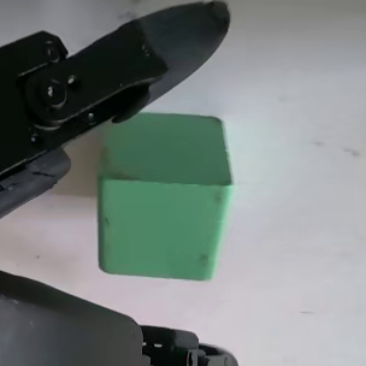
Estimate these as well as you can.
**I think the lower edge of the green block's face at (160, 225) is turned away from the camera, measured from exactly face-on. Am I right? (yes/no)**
Yes

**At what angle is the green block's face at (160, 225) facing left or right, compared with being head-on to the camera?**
Left by 2 degrees

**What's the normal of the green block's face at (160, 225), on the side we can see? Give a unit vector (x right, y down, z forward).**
x=0.01, y=0.58, z=-0.81

